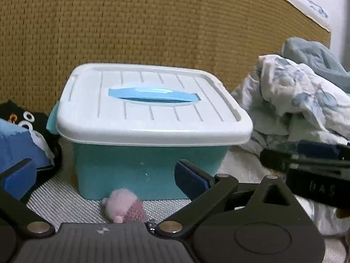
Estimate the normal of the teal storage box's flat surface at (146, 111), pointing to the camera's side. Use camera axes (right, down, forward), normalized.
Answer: (0.22, -0.79, -0.57)
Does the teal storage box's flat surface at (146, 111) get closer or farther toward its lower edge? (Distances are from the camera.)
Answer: Closer
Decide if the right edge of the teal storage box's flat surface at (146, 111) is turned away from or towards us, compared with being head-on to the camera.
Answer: Away
